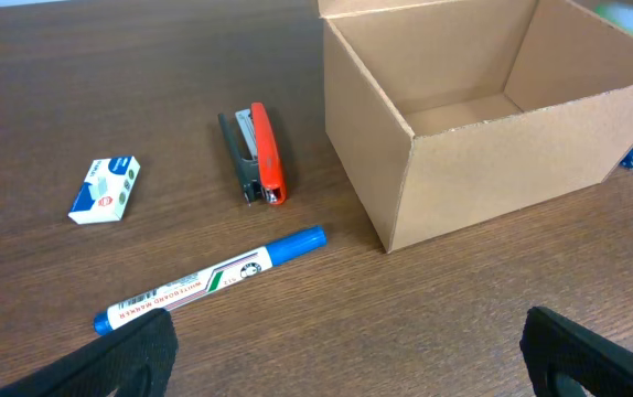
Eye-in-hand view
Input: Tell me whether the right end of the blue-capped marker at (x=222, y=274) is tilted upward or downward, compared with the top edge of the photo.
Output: up
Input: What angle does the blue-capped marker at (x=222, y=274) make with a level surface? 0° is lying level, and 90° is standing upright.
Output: 1 deg
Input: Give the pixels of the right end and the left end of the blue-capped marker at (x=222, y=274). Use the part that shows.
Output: (x=324, y=234) and (x=93, y=325)
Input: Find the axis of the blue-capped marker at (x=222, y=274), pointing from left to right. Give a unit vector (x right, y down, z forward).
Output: (0.92, -0.33, 0.23)
